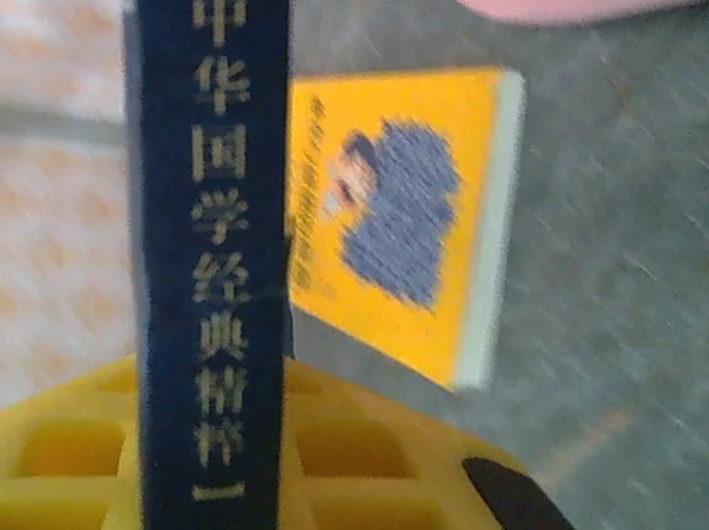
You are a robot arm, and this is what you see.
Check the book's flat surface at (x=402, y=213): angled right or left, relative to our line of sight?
left

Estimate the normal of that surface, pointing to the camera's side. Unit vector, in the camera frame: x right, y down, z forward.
[-0.82, -0.05, -0.58]

